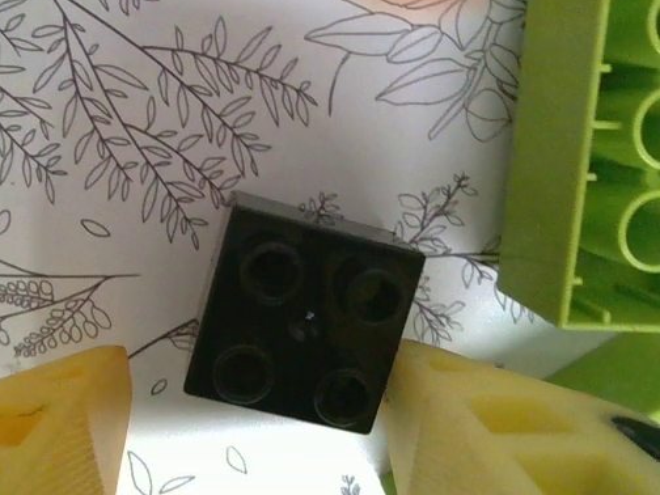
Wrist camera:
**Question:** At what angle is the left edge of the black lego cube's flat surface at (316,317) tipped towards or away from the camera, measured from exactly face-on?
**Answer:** 12° towards the camera.

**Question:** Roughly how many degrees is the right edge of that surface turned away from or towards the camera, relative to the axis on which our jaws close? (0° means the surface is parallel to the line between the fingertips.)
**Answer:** 4° away from the camera.

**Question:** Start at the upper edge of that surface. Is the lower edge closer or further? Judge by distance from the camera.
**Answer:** Further.

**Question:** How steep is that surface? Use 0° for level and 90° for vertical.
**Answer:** 1°.

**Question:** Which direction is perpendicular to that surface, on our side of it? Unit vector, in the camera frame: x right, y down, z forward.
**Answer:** (0.22, 0.22, -0.95)

